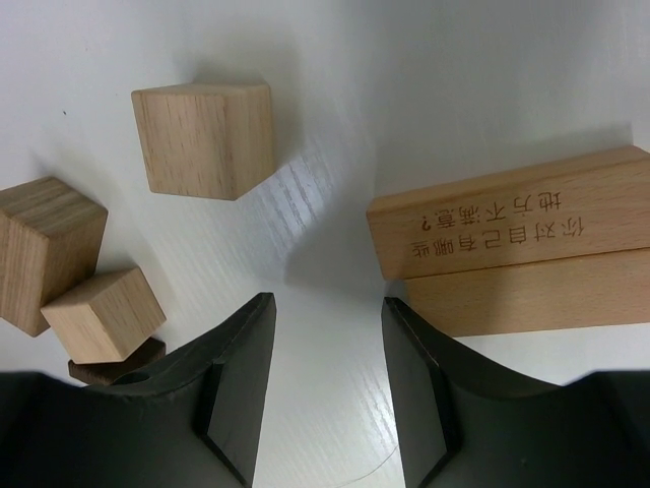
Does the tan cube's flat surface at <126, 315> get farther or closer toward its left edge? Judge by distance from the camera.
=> Closer.
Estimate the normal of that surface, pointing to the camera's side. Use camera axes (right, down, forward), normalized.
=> [0.90, -0.15, -0.41]
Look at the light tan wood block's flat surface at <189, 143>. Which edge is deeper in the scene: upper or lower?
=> Lower.
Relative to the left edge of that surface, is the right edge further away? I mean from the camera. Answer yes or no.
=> No.
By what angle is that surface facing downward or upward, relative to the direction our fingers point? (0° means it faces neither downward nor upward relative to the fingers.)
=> Up by 23 degrees.
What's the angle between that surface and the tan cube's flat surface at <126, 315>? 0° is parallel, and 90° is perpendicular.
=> 87 degrees.
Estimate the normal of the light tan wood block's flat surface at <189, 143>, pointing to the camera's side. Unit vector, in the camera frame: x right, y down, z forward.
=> [-0.27, 0.41, -0.87]
